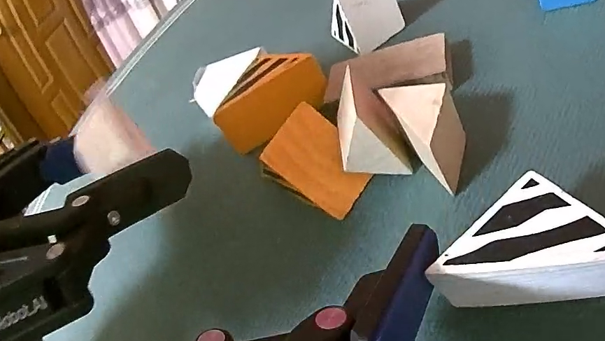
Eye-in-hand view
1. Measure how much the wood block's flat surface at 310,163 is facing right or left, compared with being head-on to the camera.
4 degrees right
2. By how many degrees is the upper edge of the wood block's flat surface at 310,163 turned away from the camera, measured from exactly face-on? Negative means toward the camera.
12
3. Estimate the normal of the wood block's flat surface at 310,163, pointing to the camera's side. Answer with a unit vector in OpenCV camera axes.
x=0.05, y=-0.18, z=-0.98
